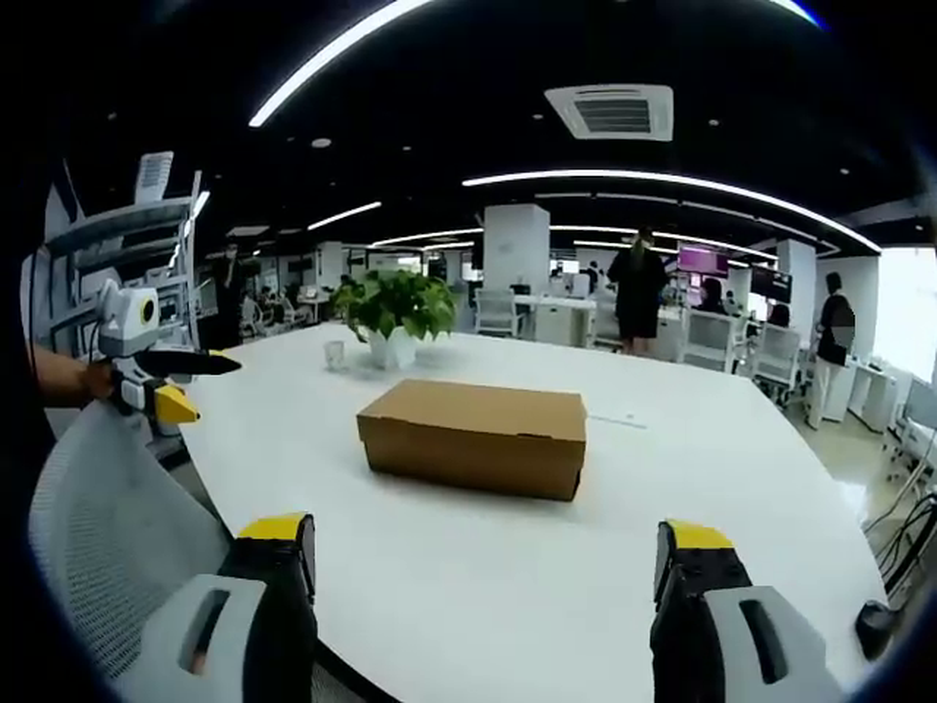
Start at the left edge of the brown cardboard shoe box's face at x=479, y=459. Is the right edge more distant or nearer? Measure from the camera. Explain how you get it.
Normal (right, down, forward): x=-0.28, y=0.26, z=-0.93
Result: nearer
